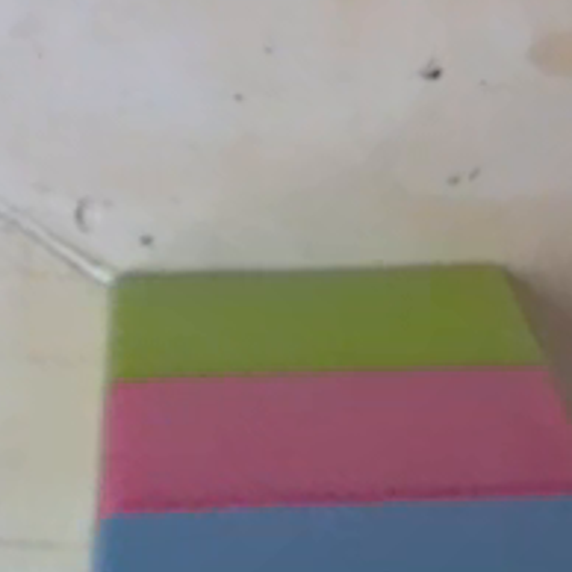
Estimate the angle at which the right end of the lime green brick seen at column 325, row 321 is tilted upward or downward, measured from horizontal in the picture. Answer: 2 deg up
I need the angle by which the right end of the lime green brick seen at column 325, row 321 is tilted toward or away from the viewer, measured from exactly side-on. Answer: 7 deg away
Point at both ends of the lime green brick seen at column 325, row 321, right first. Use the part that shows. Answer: column 542, row 312 and column 109, row 330
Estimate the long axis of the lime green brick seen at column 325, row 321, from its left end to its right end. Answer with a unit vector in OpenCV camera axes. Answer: [0.99, -0.04, 0.10]
